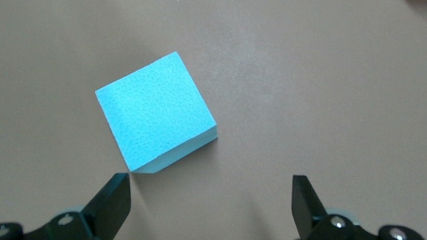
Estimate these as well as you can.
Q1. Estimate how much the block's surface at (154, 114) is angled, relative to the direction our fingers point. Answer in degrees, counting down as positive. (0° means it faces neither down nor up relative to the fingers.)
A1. -24

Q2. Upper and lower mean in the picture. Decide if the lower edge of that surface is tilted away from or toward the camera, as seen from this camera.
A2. toward the camera

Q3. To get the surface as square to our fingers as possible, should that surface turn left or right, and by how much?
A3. turn it left by 3 degrees

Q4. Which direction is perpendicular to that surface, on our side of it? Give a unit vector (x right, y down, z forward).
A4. x=-0.02, y=-0.17, z=-0.99

